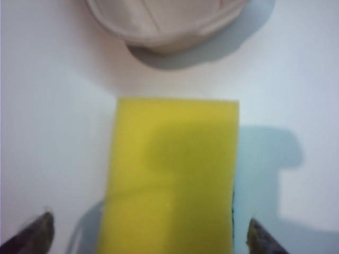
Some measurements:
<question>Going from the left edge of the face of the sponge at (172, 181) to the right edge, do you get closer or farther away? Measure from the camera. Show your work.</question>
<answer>Normal (right, down, forward): x=-0.23, y=-0.26, z=-0.94
Result: closer</answer>
